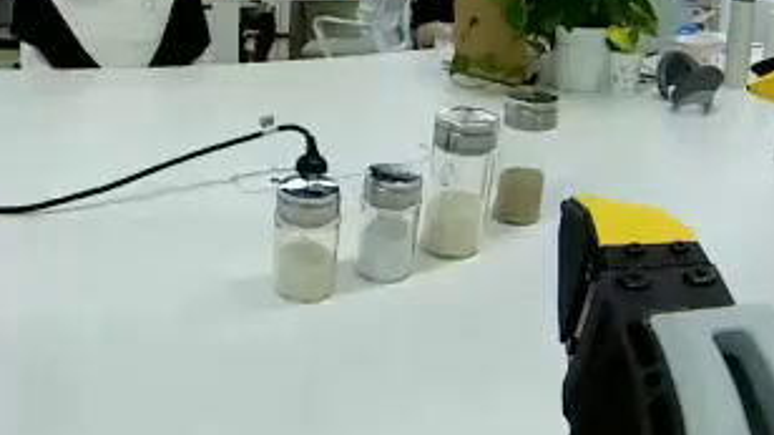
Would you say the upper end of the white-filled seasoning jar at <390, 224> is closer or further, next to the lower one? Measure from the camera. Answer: closer
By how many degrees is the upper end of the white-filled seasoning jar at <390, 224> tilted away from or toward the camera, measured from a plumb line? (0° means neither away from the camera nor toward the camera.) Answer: 1 deg away from the camera
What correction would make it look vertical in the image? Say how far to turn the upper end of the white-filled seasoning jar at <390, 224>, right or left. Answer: turn it 6 deg left
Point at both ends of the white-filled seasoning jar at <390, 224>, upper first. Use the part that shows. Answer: <395, 166> and <383, 281>
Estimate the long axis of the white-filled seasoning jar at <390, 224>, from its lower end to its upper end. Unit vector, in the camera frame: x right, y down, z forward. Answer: (0.07, -0.89, -0.45)
